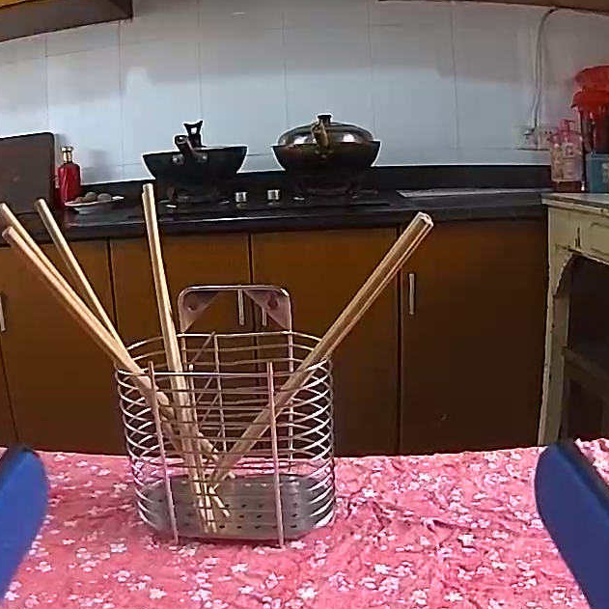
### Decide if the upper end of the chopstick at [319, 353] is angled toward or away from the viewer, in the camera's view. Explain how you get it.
Ends: upper [429, 216]; lower [207, 487]
Axis, lower to upper (right, down, forward): x=0.61, y=-0.77, z=-0.18
Result: toward

